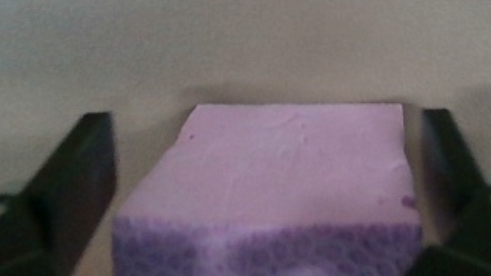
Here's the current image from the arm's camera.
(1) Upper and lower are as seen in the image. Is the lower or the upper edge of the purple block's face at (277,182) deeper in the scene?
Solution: the upper edge
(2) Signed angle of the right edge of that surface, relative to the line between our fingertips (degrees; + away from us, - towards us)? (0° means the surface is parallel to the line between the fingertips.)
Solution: -1
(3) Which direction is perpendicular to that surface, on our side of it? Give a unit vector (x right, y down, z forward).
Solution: [-0.06, -0.90, -0.44]
